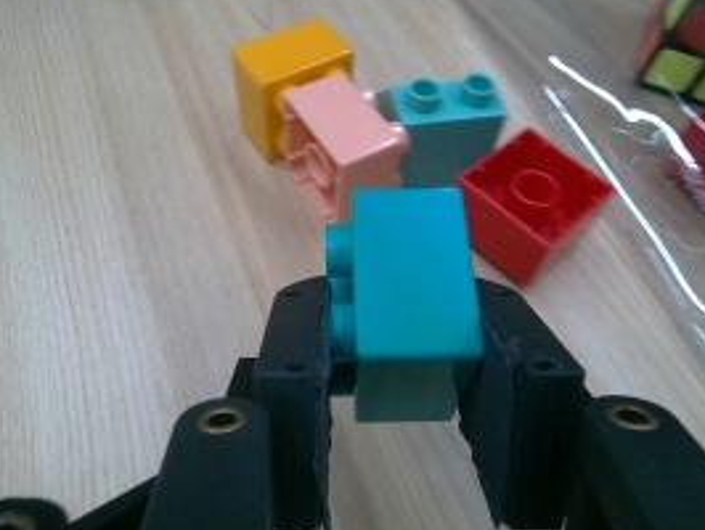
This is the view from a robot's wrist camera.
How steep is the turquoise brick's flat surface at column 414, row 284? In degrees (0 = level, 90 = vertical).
6°
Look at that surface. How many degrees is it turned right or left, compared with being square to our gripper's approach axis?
left by 2°
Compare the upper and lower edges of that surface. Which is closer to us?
lower
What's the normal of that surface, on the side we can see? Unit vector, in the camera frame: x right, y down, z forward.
(0.00, -0.49, -0.87)
